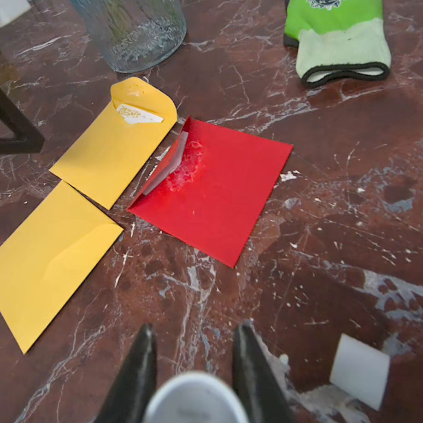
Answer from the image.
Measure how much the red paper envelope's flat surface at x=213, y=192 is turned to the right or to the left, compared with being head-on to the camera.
16 deg to the left
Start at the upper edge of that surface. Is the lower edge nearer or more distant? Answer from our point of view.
Nearer
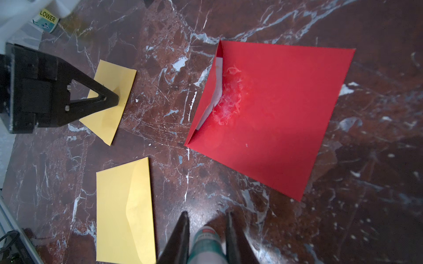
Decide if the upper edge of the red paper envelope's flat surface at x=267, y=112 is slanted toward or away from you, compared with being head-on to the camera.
Away from me
